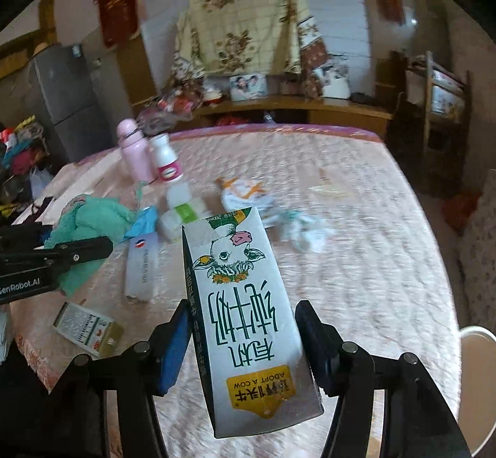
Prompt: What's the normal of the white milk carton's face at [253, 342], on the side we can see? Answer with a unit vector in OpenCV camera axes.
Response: x=-0.06, y=-0.64, z=-0.77

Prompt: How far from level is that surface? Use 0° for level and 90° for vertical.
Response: 8°

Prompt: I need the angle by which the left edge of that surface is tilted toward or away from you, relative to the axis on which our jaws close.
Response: away from me by 5°

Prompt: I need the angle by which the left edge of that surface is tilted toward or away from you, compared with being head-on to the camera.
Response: away from me by 2°

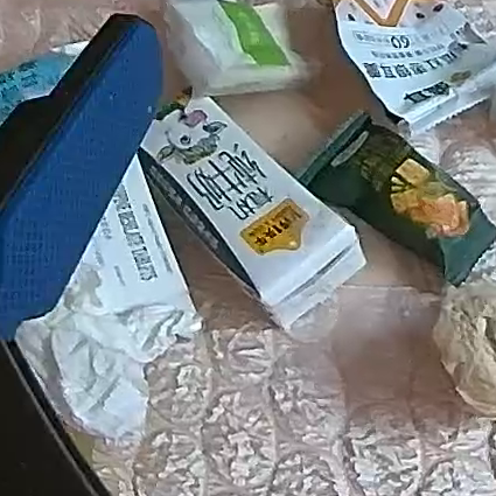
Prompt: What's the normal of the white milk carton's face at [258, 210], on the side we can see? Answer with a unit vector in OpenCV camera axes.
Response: x=-0.25, y=-0.46, z=-0.85

